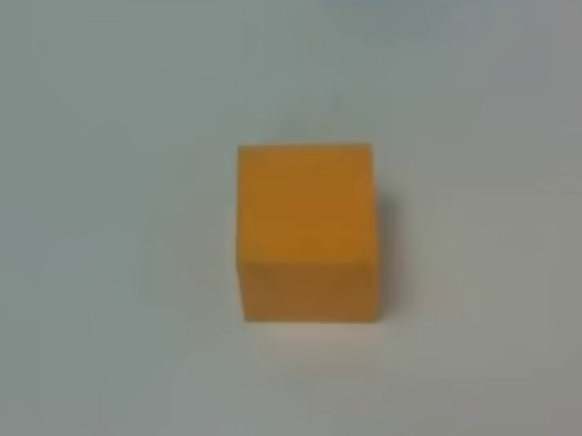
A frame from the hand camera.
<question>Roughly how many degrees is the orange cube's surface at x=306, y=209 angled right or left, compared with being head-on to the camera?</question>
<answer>0°</answer>
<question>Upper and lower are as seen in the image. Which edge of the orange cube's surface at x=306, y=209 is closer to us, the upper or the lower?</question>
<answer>lower</answer>
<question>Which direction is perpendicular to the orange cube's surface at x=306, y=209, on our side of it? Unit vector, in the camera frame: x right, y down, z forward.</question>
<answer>(-0.01, -0.50, -0.87)</answer>
